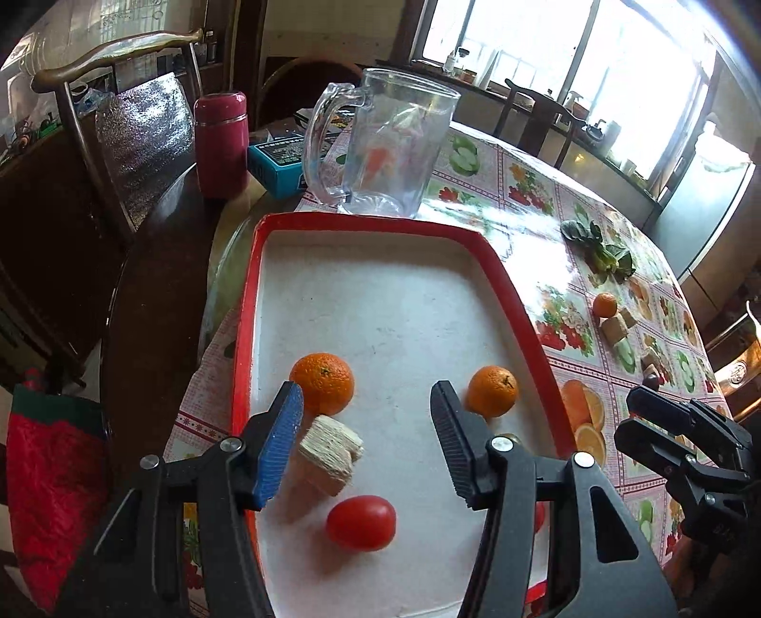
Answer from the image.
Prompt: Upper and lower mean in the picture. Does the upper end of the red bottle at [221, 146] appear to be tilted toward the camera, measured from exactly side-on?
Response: yes

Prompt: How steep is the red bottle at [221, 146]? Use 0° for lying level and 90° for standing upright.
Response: 82°

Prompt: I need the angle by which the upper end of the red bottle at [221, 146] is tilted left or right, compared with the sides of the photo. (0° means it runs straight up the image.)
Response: 1° left

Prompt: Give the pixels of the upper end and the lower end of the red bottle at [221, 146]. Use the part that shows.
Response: [221, 92] and [224, 199]

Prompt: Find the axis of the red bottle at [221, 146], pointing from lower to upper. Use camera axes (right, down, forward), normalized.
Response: (0.20, -0.70, -0.69)

